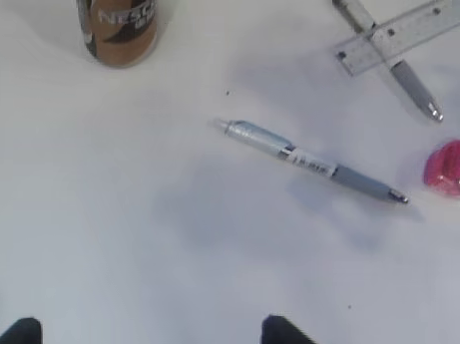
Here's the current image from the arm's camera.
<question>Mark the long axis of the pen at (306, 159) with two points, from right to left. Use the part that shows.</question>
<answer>(406, 204) and (215, 118)</answer>
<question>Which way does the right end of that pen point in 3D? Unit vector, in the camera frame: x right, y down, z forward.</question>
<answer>(0.90, 0.44, -0.02)</answer>
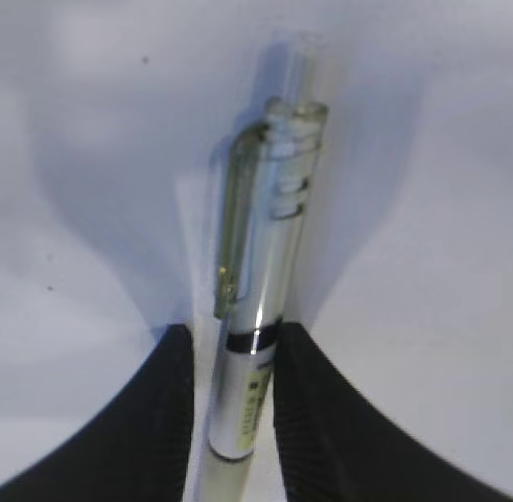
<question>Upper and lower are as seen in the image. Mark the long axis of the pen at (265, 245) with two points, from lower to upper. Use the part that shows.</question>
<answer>(226, 460) and (303, 35)</answer>
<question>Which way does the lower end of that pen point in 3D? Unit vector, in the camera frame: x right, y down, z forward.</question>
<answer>(-0.16, 0.89, 0.43)</answer>
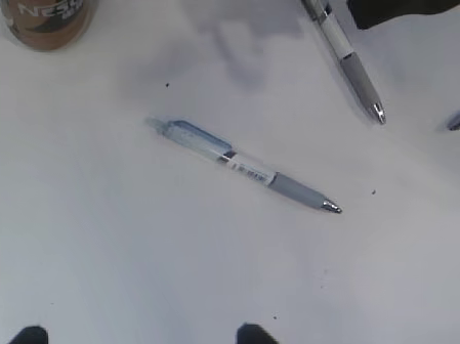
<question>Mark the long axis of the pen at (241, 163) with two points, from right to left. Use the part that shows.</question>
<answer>(340, 214) and (149, 116)</answer>
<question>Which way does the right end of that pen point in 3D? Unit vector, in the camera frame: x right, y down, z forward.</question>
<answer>(0.87, 0.46, 0.16)</answer>
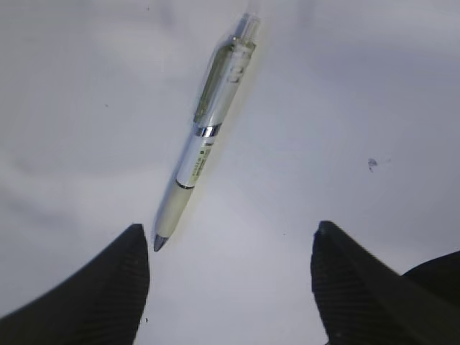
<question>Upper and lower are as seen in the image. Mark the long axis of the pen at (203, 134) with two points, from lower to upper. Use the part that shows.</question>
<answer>(157, 252) and (249, 13)</answer>
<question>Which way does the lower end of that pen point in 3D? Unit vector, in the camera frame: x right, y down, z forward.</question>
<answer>(-0.37, 0.82, 0.45)</answer>
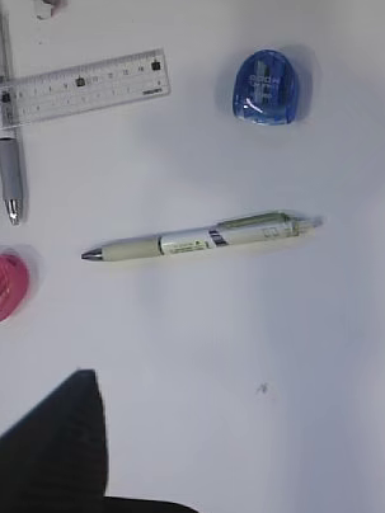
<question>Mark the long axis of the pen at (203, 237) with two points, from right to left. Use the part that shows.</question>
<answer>(320, 217) and (82, 258)</answer>
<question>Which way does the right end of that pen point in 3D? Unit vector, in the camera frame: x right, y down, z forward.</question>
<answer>(0.93, -0.15, -0.32)</answer>
